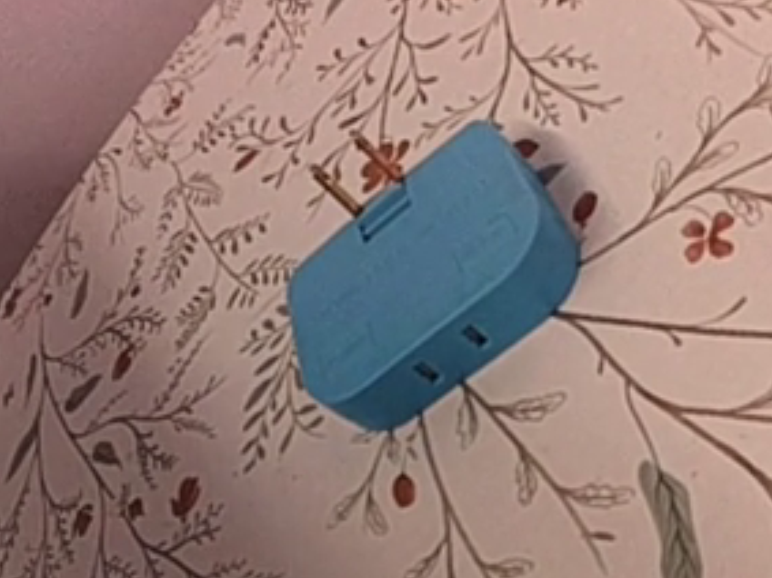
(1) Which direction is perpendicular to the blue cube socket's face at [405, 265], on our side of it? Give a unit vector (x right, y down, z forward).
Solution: (-0.64, -0.49, -0.59)
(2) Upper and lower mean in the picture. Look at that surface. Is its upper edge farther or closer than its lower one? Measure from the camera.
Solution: Farther
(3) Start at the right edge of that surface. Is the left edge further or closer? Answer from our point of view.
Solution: Further
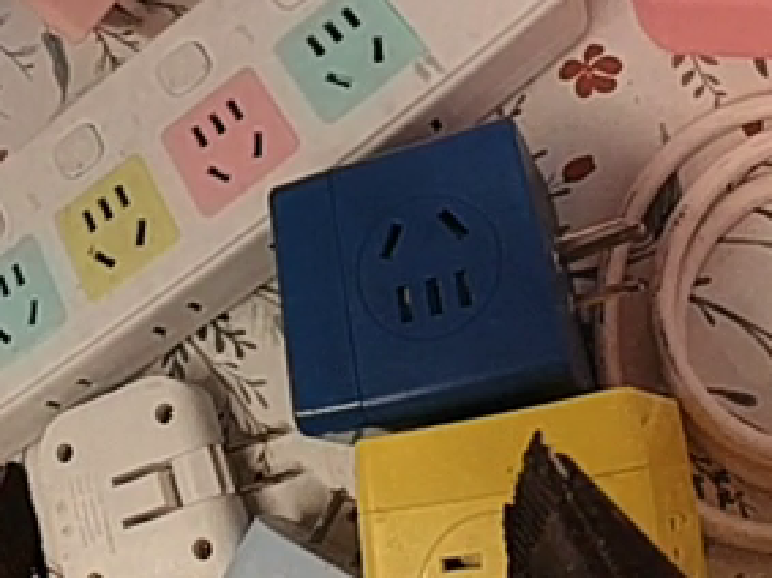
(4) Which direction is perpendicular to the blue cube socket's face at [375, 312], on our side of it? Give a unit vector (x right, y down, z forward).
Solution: (-0.31, -0.22, -0.93)
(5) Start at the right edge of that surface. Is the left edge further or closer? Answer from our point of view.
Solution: Further
